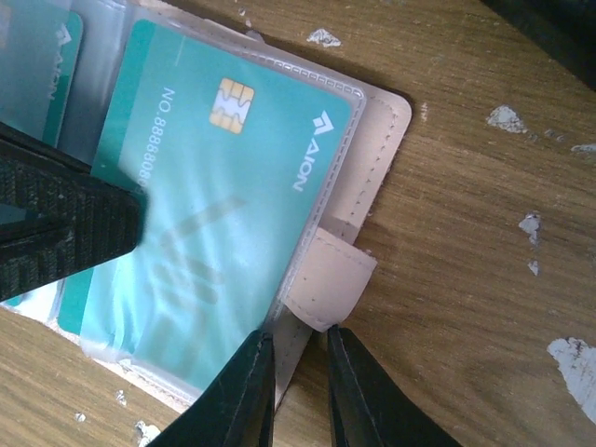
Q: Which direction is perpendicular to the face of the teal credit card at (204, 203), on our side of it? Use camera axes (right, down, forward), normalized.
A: x=-0.20, y=0.15, z=-0.97
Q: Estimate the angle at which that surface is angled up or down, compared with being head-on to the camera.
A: 7° down
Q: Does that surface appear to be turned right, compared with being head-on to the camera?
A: no
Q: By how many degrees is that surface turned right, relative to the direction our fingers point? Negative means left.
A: -11
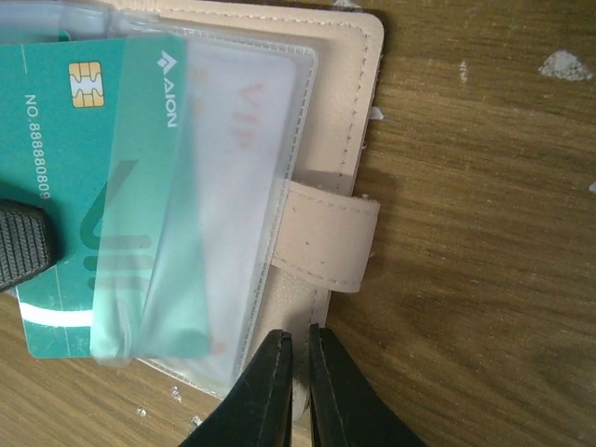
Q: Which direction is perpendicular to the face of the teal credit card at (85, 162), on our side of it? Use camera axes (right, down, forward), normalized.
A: x=-0.01, y=0.15, z=-0.99
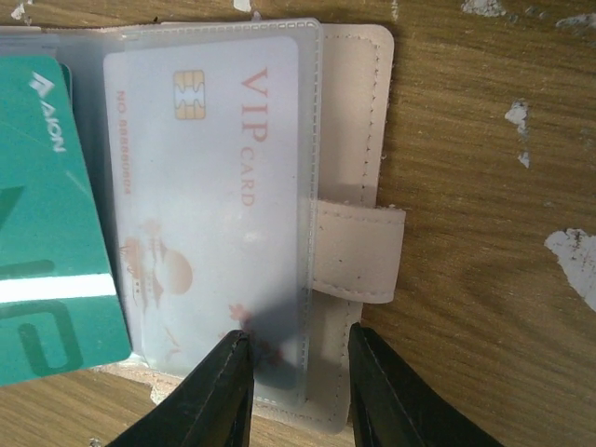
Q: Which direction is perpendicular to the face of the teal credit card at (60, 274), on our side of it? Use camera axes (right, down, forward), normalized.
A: x=0.22, y=0.26, z=-0.94
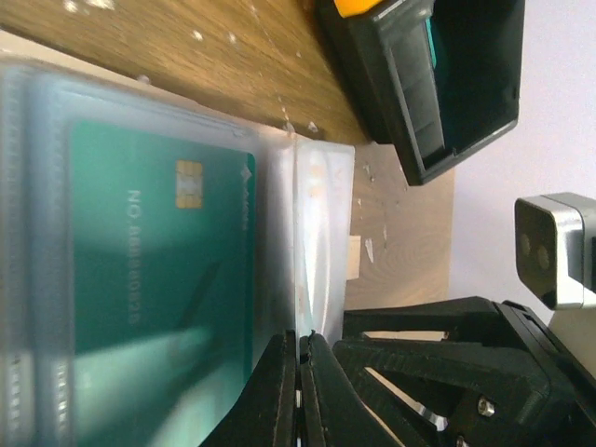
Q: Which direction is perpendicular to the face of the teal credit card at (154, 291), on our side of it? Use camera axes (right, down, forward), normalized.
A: x=0.85, y=0.05, z=-0.52
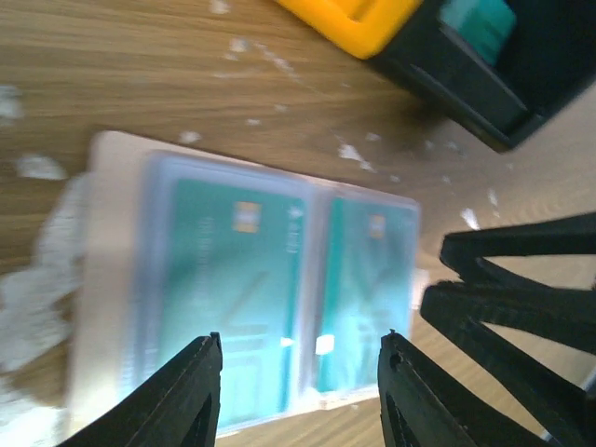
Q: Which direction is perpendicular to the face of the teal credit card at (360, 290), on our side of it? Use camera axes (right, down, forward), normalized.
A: x=0.58, y=-0.03, z=-0.82
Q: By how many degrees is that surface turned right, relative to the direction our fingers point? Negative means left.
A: 38
